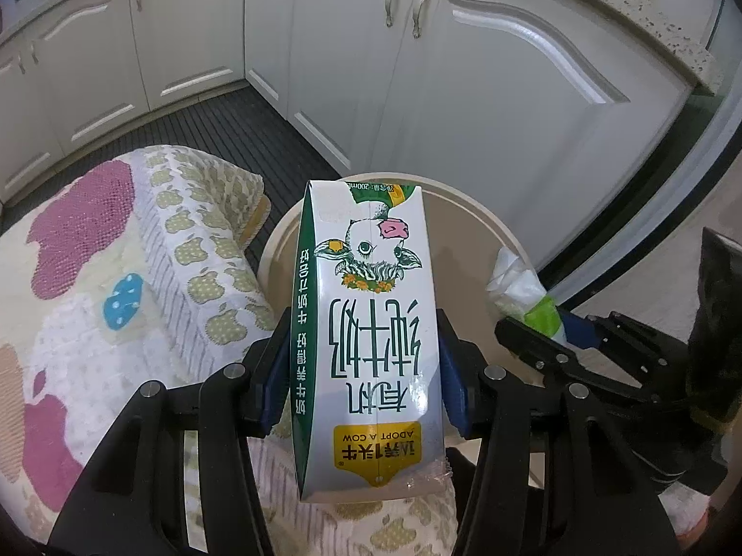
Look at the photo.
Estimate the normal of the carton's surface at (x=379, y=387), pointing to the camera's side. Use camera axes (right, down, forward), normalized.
[0.20, -0.27, -0.94]
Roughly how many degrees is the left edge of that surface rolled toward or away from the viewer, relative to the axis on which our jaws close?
9 degrees toward the viewer
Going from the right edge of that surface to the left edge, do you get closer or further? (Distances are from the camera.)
closer
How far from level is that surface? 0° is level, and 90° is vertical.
13 degrees
